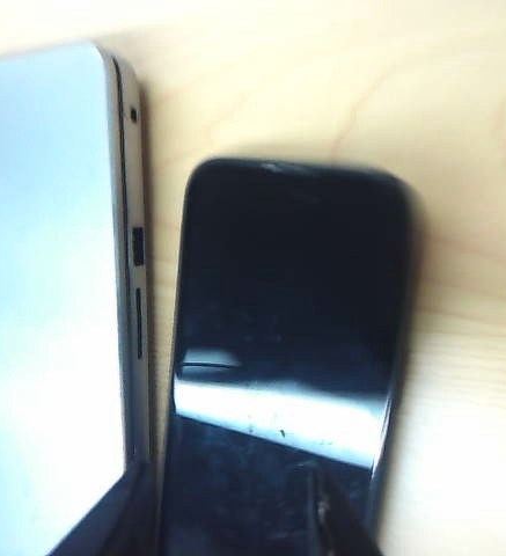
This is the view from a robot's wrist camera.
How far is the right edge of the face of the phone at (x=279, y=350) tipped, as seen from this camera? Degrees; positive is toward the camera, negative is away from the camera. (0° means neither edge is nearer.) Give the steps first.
Normal (right, down, forward): [-0.47, 0.09, -0.88]
Result: 26
